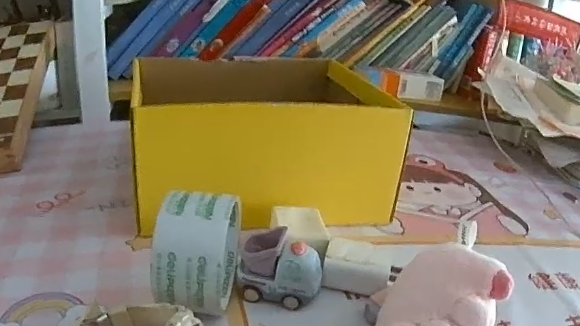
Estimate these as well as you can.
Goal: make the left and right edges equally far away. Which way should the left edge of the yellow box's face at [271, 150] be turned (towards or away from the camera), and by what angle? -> Turn it 14° away from the camera.
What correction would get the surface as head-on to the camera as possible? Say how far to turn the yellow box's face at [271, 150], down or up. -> Turn it 23° up.
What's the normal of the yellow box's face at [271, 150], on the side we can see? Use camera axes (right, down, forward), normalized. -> x=0.26, y=0.40, z=-0.88
